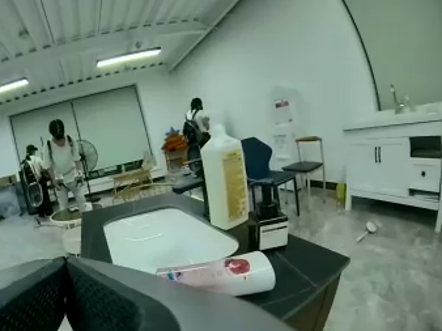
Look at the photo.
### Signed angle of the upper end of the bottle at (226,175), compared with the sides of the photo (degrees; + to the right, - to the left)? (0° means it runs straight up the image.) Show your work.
Ends: upper (218,123); lower (229,229)
Result: -6

